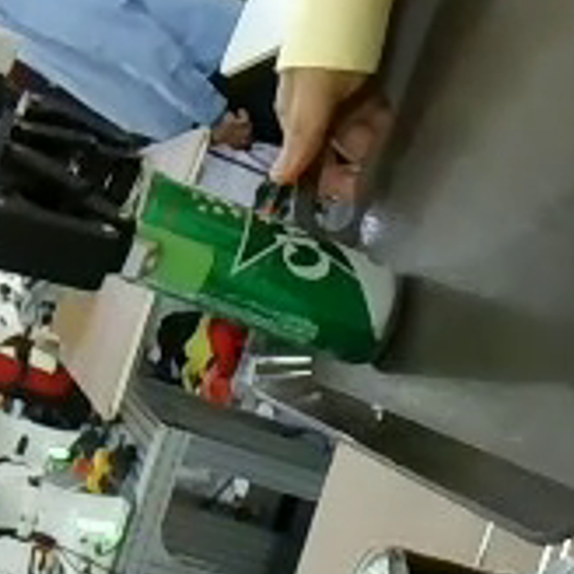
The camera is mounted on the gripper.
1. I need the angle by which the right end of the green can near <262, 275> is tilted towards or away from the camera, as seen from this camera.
away from the camera by 26°
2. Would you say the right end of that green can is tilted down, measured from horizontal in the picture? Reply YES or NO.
YES
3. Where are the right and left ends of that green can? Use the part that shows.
<391, 328> and <133, 222>
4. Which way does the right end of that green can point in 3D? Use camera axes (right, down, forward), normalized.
x=0.82, y=0.34, z=0.46
